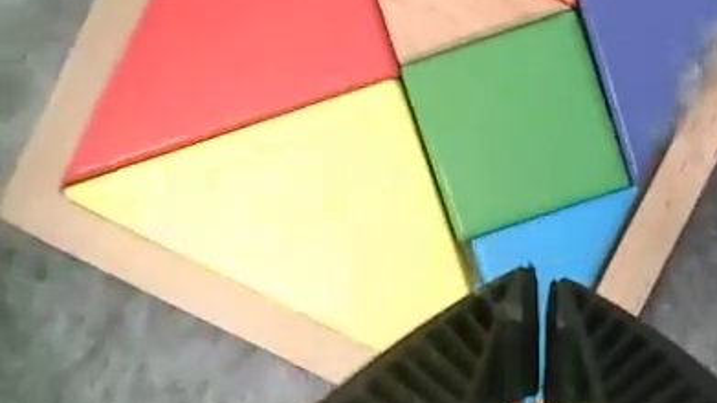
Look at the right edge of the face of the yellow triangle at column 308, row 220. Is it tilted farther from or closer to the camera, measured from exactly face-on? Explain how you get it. Normal (right, down, forward): x=-0.34, y=0.02, z=-0.94
Result: Closer to the camera.
